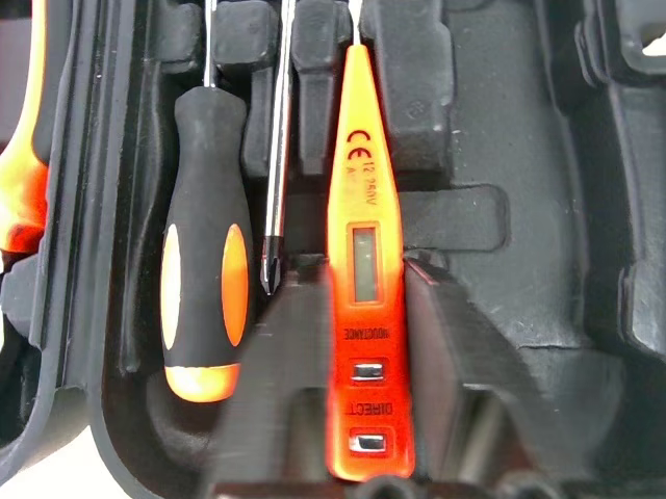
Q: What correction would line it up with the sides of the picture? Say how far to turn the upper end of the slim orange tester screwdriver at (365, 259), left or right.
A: turn it right by 1 degree
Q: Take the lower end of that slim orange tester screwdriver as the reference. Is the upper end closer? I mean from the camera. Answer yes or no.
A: no
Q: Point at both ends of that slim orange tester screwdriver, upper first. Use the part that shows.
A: (359, 41) and (370, 482)
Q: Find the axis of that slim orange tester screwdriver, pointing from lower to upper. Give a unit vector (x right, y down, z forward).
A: (0.00, -0.96, 0.28)
